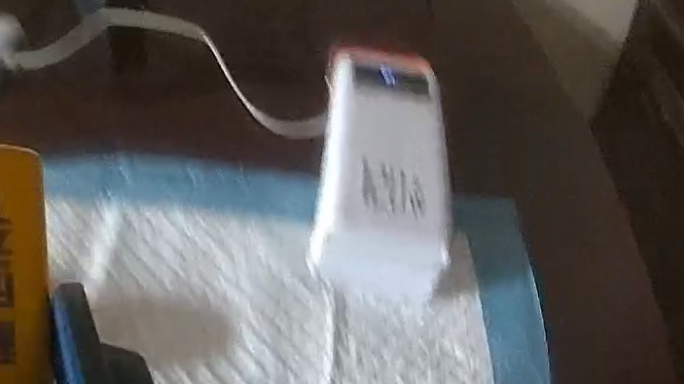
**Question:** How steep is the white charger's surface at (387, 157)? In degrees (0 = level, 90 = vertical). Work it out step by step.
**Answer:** Normal (right, down, forward): (0.18, -0.70, -0.69)
Up: (0.20, -0.70, -0.68)
Result: 2°

